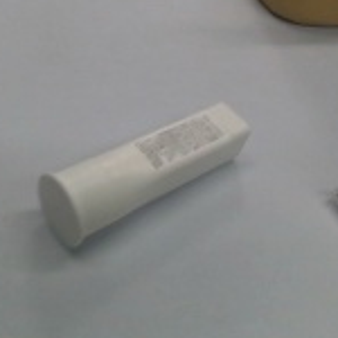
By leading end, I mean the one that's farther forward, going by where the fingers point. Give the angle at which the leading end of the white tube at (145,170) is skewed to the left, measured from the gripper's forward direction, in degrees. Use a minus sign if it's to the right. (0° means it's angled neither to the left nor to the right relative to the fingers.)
-51
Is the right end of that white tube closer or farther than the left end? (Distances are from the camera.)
Farther.
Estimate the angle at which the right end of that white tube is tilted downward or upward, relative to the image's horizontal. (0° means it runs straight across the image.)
Upward by 26 deg.
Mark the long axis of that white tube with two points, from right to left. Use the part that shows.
(244,120) and (46,219)
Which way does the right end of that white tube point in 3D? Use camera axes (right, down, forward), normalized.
[0.72, -0.37, 0.59]
